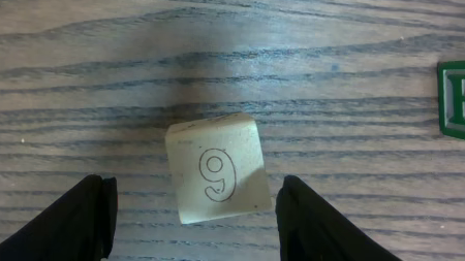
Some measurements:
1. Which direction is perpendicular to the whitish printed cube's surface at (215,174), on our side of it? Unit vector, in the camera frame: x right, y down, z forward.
[0.03, 0.05, -1.00]
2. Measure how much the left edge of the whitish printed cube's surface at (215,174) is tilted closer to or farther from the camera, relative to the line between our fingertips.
Farther by 6 deg.
